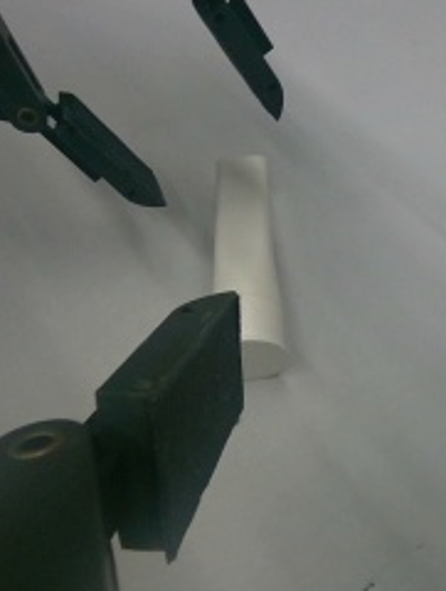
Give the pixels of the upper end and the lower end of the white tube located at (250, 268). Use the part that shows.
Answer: (233, 157) and (266, 377)
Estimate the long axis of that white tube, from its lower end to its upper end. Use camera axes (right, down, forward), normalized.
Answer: [-0.08, -0.79, 0.60]
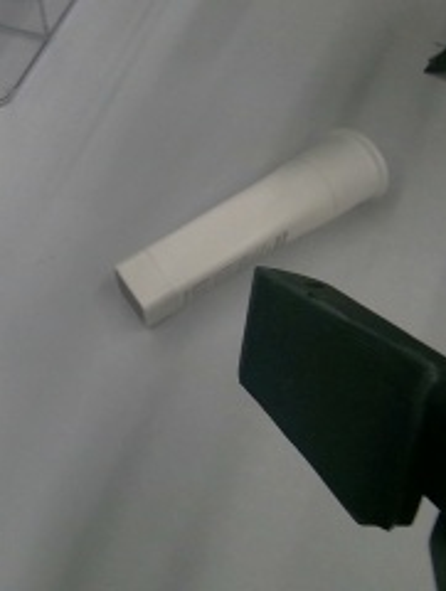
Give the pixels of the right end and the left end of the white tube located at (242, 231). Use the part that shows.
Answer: (377, 150) and (128, 299)
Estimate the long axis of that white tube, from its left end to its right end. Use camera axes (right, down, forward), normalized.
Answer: [0.82, -0.52, 0.23]
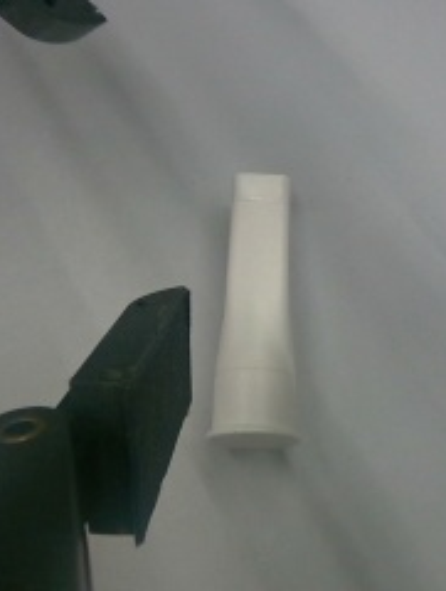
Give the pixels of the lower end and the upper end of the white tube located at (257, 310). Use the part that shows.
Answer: (252, 447) and (262, 175)
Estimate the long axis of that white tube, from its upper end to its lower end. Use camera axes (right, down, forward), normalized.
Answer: [-0.06, 0.89, -0.46]
